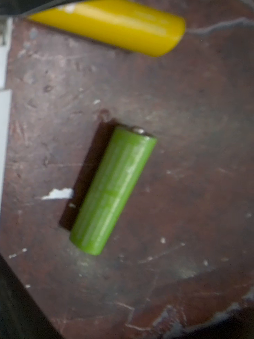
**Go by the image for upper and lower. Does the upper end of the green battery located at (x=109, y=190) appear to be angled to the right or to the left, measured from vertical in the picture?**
Right.

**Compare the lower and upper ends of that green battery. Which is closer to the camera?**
Upper.

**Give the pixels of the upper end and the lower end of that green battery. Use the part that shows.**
(x=139, y=127) and (x=81, y=249)

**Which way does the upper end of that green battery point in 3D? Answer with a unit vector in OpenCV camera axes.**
(0.38, -0.89, -0.25)

